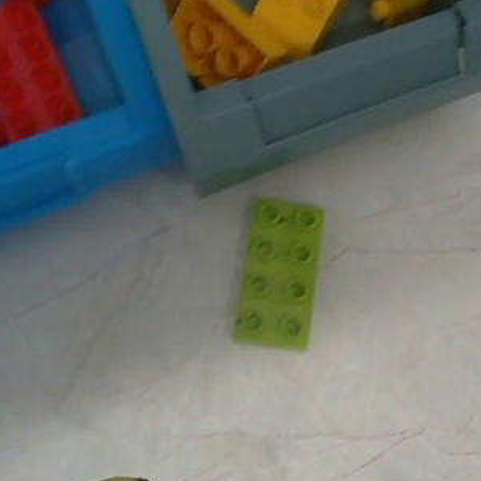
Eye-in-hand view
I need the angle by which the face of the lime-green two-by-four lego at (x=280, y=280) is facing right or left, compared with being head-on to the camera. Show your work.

Normal (right, down, forward): x=-0.09, y=-0.28, z=-0.96
Result: Left by 2 degrees.

